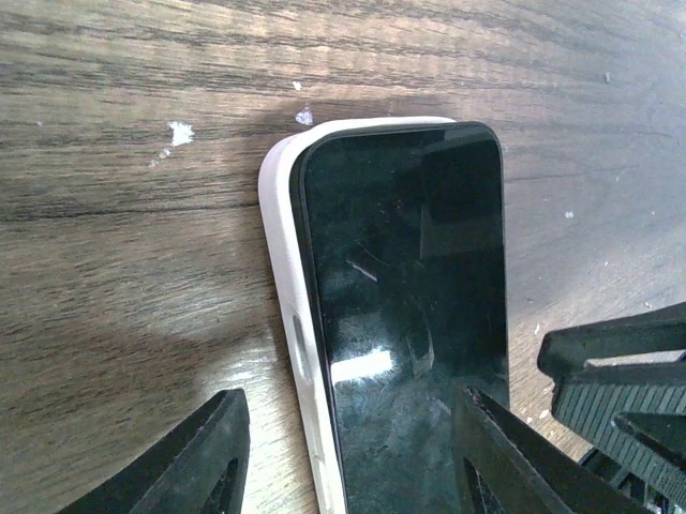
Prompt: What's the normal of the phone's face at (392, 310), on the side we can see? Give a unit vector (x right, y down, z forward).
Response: (0.55, 0.13, -0.82)

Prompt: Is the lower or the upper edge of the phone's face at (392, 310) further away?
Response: the lower edge

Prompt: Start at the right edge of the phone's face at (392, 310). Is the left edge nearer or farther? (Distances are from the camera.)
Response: nearer

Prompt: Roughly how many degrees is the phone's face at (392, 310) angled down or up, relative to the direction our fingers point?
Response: up by 15°

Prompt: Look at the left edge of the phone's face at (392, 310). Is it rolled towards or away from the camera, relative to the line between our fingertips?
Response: towards the camera

